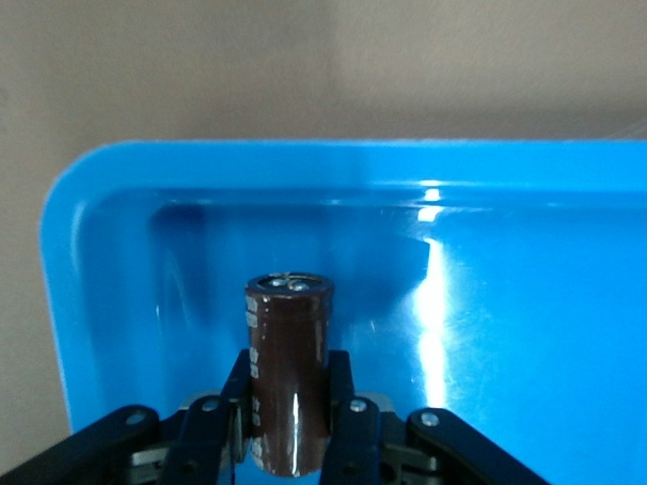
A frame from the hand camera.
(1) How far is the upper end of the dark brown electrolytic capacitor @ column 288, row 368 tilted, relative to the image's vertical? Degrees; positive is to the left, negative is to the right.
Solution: -1
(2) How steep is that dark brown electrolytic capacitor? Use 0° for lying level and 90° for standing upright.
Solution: 7 degrees
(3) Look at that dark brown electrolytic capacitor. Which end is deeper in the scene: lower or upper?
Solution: lower
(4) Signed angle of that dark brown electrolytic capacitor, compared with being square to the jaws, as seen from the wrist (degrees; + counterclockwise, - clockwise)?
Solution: -2
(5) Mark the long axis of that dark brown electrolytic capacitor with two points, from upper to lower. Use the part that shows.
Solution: column 289, row 272 and column 287, row 477
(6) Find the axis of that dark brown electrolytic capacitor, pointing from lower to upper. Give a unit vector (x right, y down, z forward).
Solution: [0.02, -0.99, -0.13]
